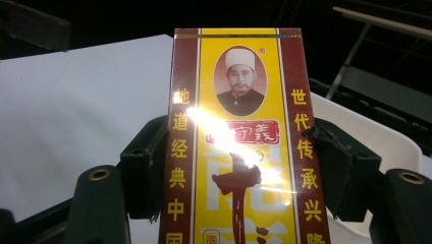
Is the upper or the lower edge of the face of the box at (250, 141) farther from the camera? upper
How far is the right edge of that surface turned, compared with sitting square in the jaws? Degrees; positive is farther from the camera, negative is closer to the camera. -1
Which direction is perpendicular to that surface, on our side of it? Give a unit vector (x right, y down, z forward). [-0.01, -0.29, -0.96]
